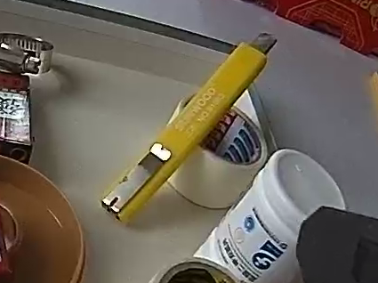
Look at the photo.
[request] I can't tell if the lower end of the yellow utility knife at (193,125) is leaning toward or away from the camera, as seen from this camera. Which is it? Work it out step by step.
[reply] Ends: lower (111,214); upper (270,33)
Axis, upper to lower (right, down, forward): x=-0.63, y=0.68, z=-0.39
Result: Toward
